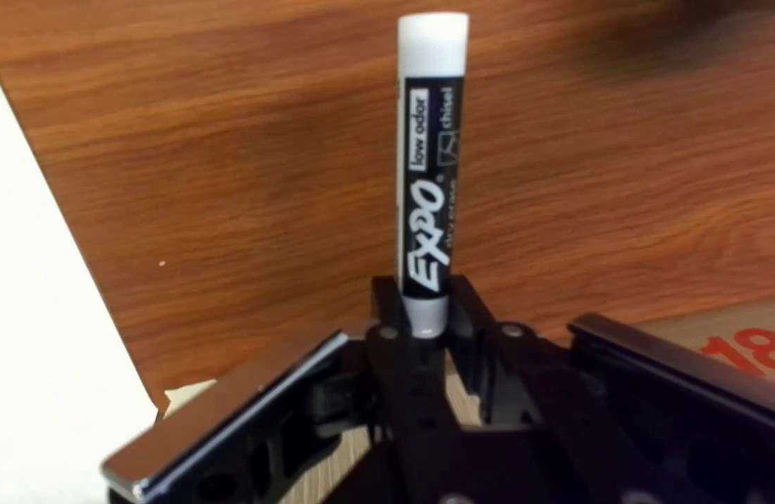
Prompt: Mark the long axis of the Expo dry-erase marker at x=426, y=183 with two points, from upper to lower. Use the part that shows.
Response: x=432, y=13 and x=421, y=339

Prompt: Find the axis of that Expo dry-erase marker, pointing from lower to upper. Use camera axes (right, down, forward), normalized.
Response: (0.00, -0.91, -0.42)

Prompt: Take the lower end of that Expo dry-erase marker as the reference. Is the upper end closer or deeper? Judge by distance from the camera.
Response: closer

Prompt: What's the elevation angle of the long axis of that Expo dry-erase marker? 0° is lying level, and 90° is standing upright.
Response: 4 degrees

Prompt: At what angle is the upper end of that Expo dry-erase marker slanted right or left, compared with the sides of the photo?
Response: 2 degrees right

